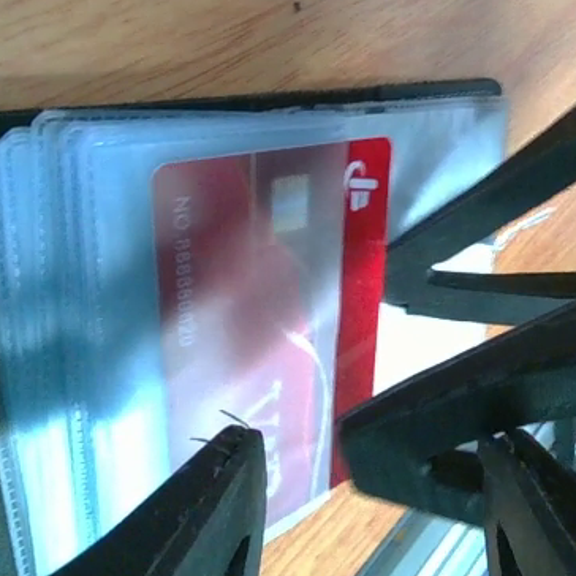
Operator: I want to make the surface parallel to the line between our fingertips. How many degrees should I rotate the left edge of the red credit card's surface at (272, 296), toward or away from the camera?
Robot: Turn it 47 deg away from the camera.
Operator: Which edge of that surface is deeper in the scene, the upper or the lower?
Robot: The lower edge.
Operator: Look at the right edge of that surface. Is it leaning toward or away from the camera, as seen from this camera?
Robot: Away from the camera.
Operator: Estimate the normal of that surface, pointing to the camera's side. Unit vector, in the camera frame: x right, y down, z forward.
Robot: [0.63, 0.30, -0.72]
